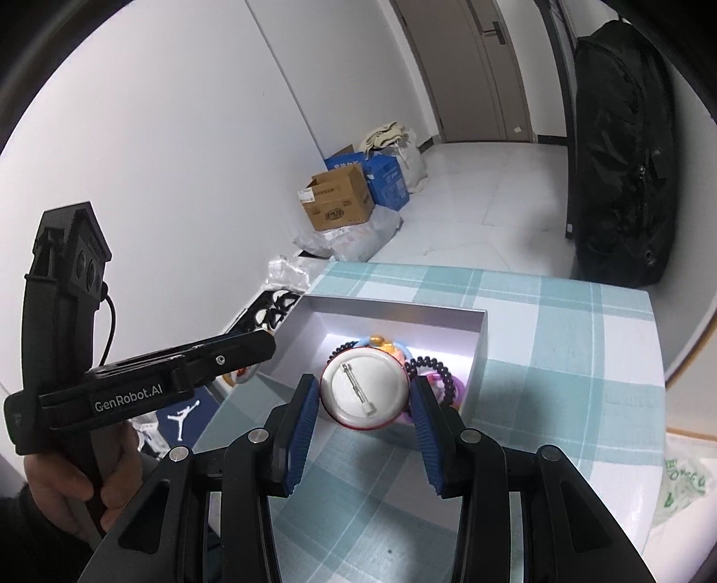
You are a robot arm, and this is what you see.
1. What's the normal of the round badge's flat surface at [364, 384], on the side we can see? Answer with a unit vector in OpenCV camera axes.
[-0.05, -0.37, -0.93]
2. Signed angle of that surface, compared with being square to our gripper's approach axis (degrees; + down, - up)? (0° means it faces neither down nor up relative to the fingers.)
-33
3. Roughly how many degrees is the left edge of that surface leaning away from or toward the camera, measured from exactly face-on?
away from the camera by 2°
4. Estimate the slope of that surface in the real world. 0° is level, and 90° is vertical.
33°
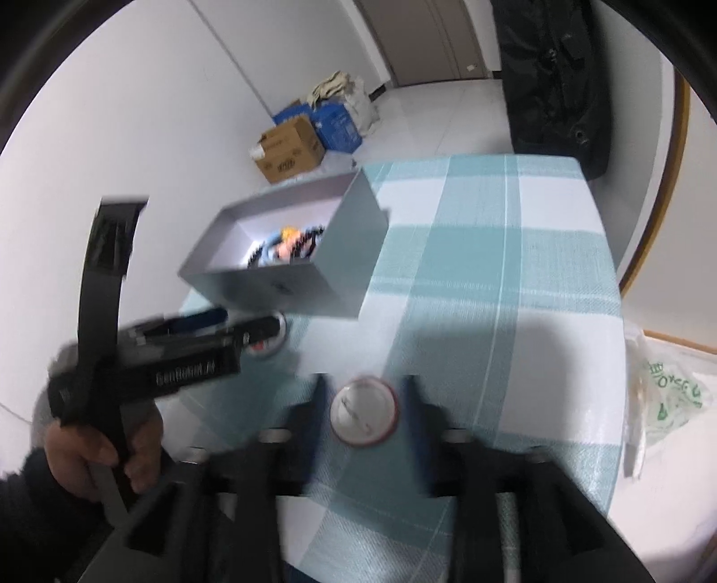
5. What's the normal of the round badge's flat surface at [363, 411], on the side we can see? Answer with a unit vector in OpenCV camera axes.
[-0.40, -0.58, -0.71]
